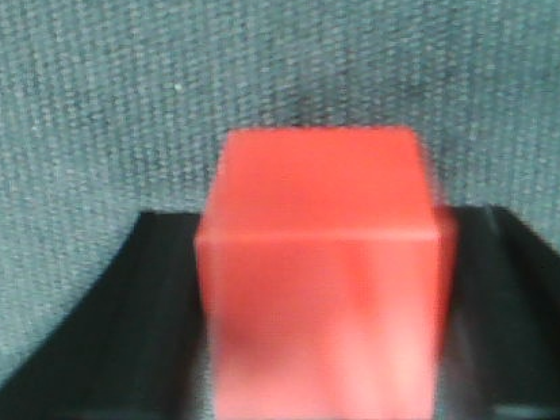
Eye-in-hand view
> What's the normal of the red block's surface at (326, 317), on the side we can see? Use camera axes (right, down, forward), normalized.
x=-0.06, y=0.55, z=-0.83
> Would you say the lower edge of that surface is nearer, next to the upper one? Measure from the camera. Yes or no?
No.
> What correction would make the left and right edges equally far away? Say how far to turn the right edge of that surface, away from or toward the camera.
0°.
